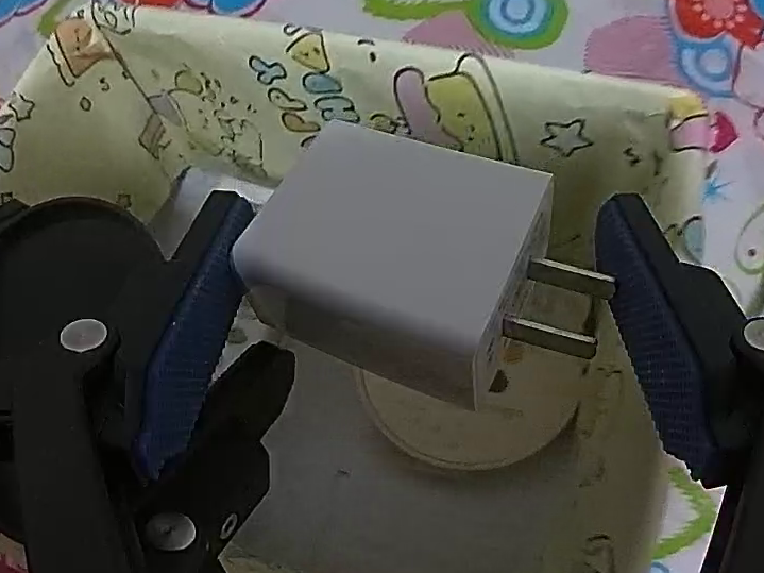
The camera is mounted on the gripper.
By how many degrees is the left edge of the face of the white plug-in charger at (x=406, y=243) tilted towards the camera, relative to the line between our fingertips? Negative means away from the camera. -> -6
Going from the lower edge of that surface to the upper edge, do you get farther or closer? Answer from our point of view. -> farther
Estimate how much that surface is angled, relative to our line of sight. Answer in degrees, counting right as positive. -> -8
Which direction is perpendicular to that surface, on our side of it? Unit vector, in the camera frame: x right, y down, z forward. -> x=-0.14, y=-0.48, z=-0.86
